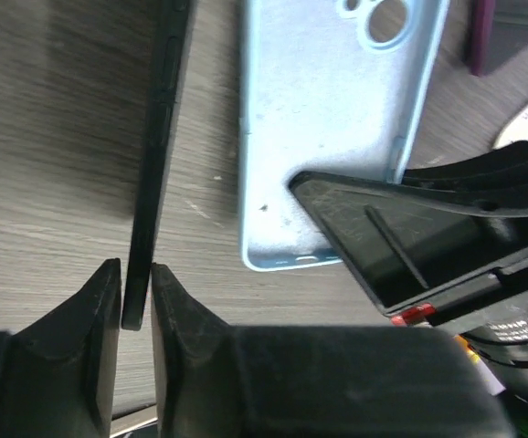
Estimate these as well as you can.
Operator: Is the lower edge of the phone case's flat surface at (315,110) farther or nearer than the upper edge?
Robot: Farther.
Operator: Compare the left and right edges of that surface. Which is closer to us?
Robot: Left.
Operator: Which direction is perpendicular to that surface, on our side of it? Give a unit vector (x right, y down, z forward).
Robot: x=0.42, y=0.52, z=-0.75
